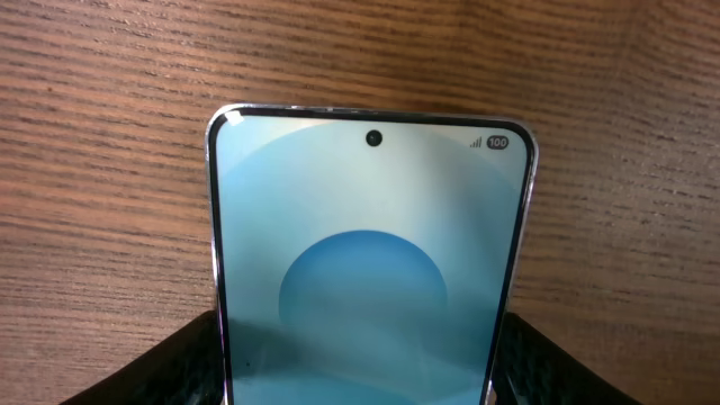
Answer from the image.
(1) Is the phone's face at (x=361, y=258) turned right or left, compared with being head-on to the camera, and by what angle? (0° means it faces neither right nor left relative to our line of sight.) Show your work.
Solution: Normal (right, down, forward): [0.01, 0.27, -0.96]
Result: 1° right
